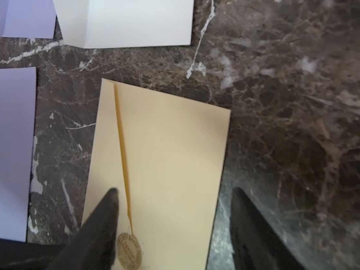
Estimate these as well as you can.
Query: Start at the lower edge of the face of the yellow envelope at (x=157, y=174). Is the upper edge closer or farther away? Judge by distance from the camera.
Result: Closer.
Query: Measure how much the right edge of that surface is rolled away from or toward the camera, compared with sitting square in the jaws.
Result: Toward the camera by 28 deg.
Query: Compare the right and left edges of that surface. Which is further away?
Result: The left edge.
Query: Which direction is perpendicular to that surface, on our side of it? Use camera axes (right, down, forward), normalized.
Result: [-0.45, 0.12, -0.89]
